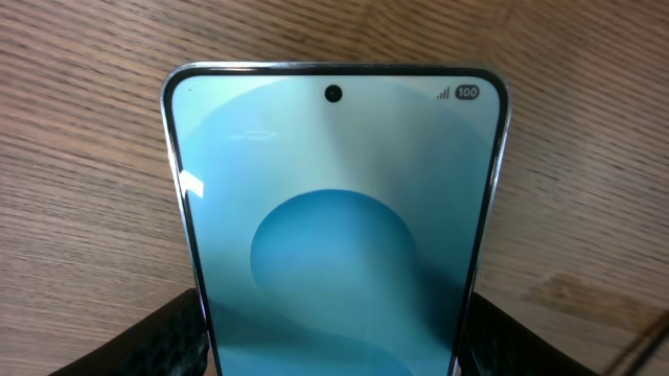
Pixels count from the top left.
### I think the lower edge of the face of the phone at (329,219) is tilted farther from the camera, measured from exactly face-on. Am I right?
yep

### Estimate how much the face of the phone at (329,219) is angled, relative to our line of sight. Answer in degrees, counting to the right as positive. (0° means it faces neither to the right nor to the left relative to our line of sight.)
-1

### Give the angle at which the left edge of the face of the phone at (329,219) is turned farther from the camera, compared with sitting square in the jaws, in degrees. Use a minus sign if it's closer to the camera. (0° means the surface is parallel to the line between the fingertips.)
0

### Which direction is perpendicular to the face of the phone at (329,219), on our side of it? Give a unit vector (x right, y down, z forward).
x=-0.01, y=0.36, z=-0.93

